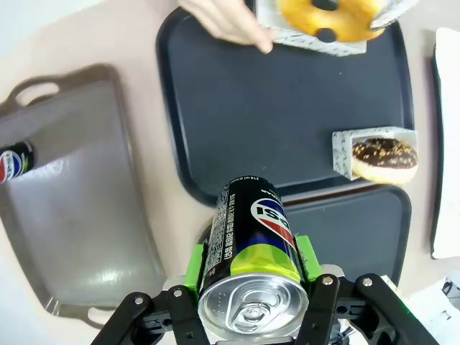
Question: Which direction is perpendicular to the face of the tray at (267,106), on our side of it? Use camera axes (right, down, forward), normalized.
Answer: (0.03, 0.25, -0.97)

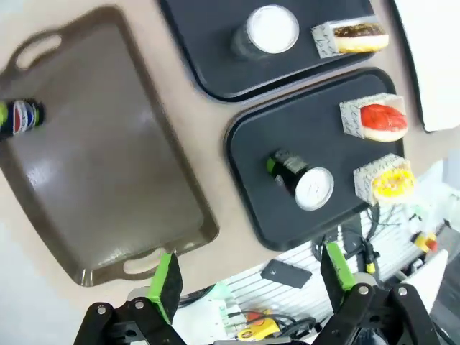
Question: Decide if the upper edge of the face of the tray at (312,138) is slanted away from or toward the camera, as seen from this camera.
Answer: Toward.

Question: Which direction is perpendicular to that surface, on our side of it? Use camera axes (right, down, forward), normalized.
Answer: (0.20, 0.31, -0.93)

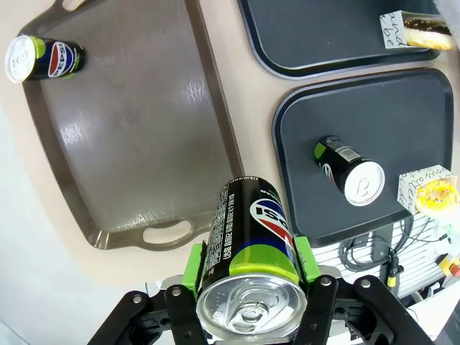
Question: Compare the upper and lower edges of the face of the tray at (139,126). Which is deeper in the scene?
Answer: Lower.

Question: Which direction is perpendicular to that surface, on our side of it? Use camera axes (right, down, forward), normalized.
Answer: (0.02, 0.38, -0.92)

